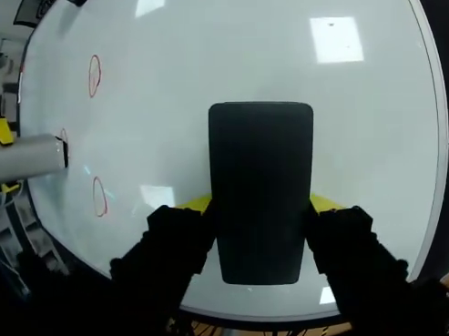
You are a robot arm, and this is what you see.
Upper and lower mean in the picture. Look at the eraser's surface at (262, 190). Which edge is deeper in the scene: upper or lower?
Lower.

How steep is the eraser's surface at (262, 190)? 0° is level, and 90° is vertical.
6 deg.

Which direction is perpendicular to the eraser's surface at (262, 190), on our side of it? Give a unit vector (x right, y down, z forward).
x=-0.18, y=0.23, z=-0.96

